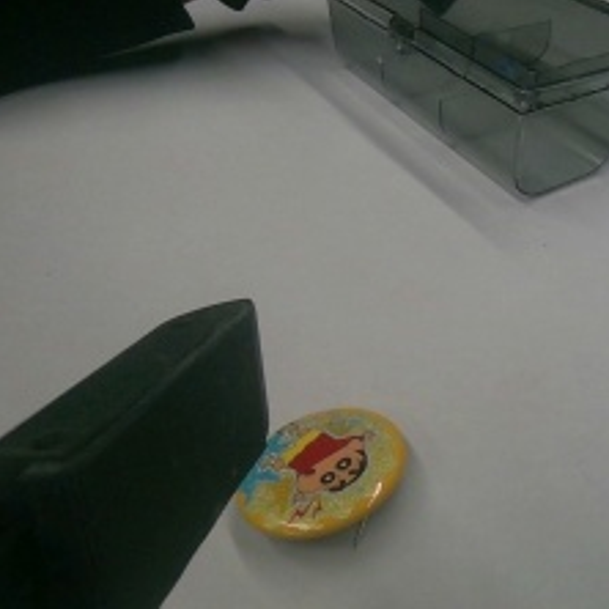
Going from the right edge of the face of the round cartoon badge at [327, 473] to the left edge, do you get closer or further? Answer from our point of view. further
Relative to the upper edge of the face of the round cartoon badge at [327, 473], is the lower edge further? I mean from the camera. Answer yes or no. no
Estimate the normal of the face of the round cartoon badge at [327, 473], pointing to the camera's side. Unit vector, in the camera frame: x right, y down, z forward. (-0.20, -0.83, -0.52)
